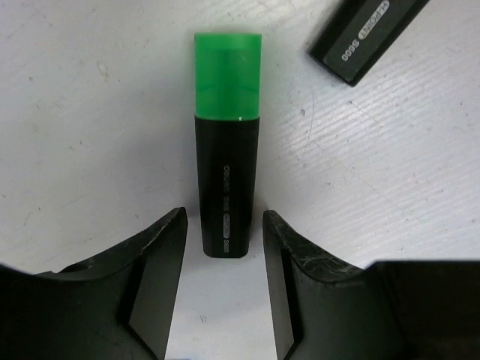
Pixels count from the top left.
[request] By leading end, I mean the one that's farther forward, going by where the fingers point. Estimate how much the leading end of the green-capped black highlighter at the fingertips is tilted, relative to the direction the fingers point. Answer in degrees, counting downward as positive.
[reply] -64
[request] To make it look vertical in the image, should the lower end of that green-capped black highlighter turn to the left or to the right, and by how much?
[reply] 0°.
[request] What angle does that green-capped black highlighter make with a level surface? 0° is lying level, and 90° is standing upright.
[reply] 1°.
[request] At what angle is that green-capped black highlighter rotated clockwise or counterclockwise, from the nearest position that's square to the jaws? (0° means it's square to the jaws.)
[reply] CW by 1°.
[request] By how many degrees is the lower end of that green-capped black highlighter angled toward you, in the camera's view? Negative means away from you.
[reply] -21
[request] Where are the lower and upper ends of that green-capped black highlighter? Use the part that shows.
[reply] (227,257) and (226,33)
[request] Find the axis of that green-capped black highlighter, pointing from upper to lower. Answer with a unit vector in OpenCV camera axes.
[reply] (-0.01, 0.91, 0.41)
